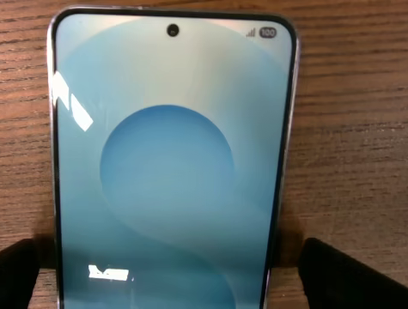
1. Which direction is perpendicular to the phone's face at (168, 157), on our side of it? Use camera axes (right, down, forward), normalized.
(0.11, 0.20, -0.97)
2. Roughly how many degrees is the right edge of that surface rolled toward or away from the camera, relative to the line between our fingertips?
0 deg
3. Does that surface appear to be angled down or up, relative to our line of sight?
Down
